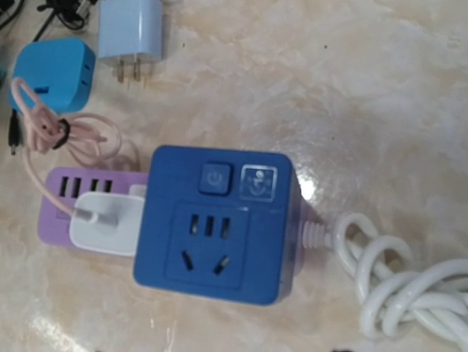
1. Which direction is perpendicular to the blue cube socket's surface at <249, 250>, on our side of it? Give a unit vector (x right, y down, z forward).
[-0.21, -0.22, -0.95]
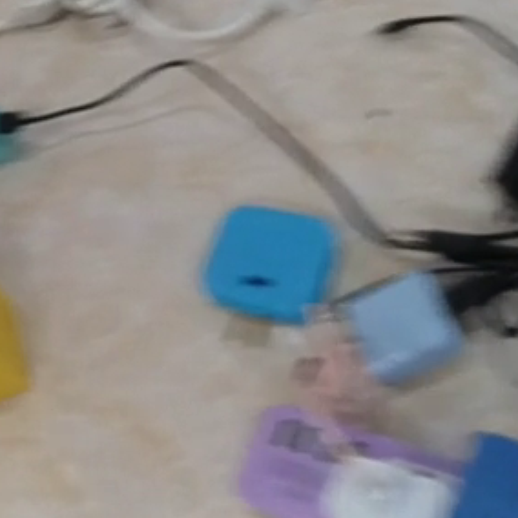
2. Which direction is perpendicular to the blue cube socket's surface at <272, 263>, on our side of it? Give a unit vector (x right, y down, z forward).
[-0.27, -0.42, -0.87]
